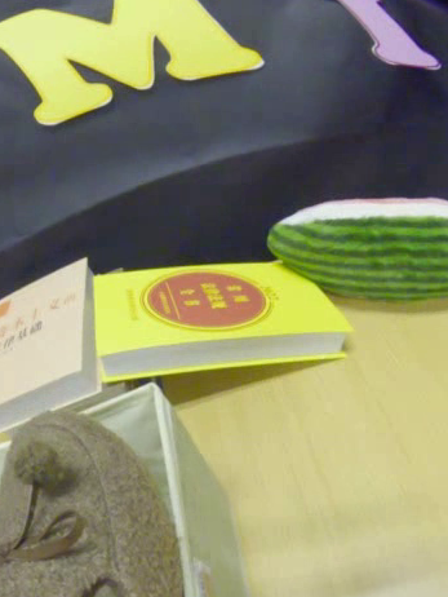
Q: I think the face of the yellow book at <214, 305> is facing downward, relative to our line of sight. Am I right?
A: Nope.
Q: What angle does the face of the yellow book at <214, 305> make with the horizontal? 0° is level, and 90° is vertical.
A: 20°.
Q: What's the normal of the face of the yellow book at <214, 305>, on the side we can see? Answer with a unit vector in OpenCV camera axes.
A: x=0.07, y=-0.86, z=-0.51
